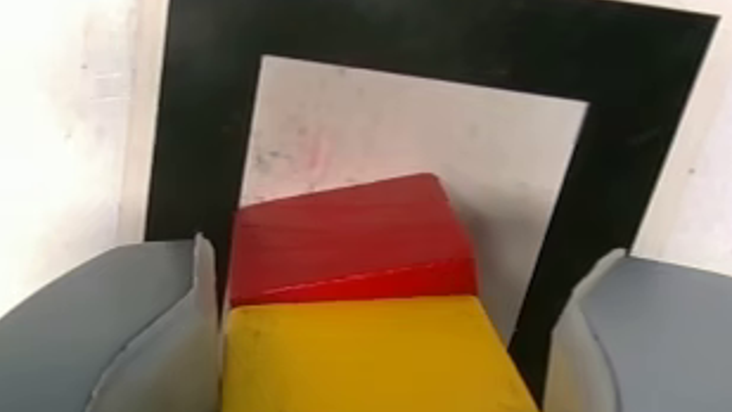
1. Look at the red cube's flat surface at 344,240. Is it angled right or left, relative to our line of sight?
left
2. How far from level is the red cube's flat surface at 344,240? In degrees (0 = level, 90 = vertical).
89 deg
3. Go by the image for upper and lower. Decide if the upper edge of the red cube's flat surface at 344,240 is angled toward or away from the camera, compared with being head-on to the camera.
away
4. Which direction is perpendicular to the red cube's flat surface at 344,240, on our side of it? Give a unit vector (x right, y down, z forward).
[-0.12, -0.93, -0.36]
